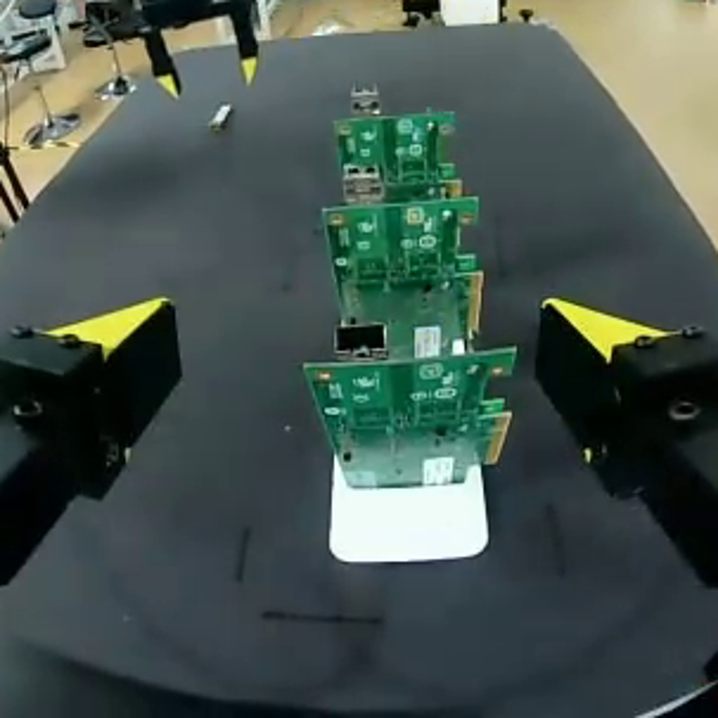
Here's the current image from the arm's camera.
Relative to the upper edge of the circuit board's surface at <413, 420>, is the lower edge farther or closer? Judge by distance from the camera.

Farther.

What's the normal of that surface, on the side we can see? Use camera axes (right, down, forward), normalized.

x=-0.01, y=0.82, z=-0.57

